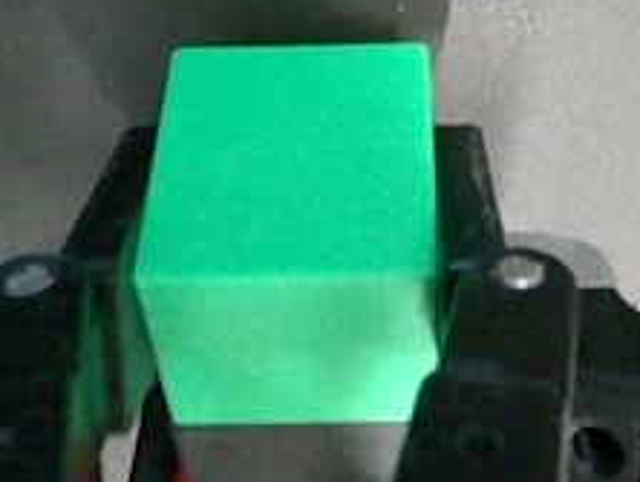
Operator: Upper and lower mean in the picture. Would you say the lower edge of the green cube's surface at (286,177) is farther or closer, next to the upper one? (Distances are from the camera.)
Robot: Closer
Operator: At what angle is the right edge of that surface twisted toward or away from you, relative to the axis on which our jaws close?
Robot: 0°
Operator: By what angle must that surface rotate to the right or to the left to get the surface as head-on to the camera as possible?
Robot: Turn it right by 5°
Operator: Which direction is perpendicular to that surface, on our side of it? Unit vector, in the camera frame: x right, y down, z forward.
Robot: [-0.05, -0.56, -0.83]
